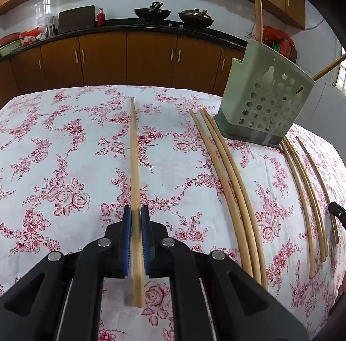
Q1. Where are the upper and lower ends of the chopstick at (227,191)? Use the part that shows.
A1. (190,109) and (248,278)

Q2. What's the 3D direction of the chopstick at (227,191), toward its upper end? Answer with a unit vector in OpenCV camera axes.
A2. [-0.17, -0.79, 0.59]

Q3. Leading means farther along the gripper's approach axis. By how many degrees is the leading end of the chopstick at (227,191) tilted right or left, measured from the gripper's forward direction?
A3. left by 2 deg

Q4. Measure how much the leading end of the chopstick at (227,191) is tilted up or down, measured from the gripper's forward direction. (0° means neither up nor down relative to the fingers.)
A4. up by 36 deg

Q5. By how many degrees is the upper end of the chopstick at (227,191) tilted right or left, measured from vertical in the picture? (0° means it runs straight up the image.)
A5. left by 19 deg

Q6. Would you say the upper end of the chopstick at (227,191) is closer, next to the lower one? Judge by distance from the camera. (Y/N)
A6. N

